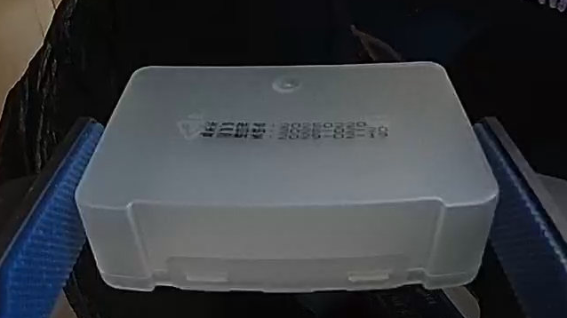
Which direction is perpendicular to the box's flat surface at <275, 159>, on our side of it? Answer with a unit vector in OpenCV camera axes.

[-0.01, -0.78, -0.63]

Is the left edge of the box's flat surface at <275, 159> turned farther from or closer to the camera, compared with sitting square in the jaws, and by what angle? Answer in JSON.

{"direction": "farther", "degrees": 1}

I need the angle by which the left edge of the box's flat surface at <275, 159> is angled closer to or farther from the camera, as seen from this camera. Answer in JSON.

{"direction": "farther", "degrees": 2}

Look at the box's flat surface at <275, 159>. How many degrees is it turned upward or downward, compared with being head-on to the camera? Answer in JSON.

{"direction": "up", "degrees": 51}

